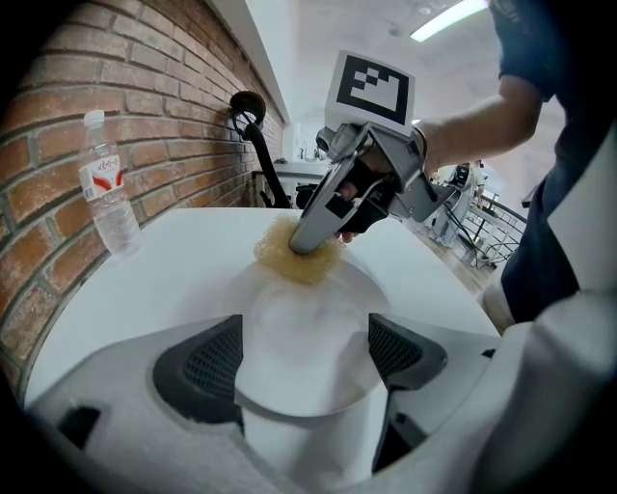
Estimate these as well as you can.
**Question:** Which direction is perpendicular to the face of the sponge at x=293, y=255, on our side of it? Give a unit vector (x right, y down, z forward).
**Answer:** [0.14, -0.03, -0.99]

